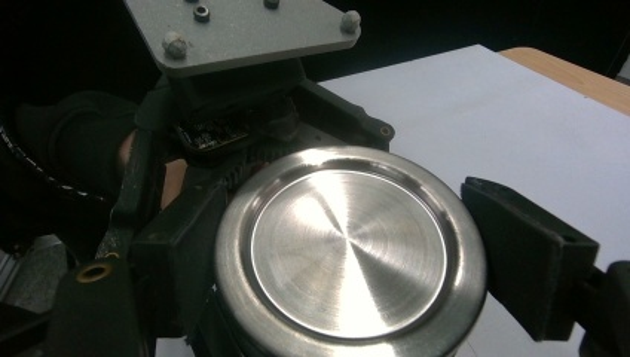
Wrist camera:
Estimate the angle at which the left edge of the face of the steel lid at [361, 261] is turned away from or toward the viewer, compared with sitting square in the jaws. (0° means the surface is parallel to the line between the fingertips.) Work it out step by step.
Normal (right, down, forward): x=-0.01, y=-0.57, z=-0.82
Line between the fingertips: x=1.00, y=0.01, z=0.01
Result: 1° away from the viewer
